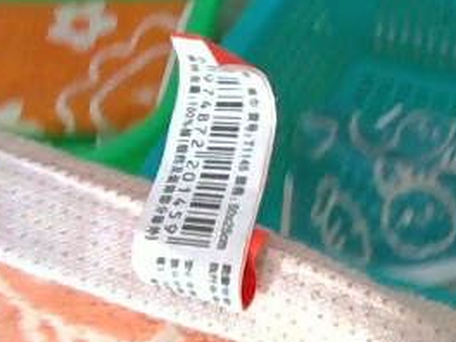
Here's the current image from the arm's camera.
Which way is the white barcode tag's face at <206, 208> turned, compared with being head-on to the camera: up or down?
up
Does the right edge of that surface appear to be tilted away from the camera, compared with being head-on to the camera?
no
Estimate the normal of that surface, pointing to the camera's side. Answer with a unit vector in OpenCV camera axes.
(-0.14, -0.45, -0.88)
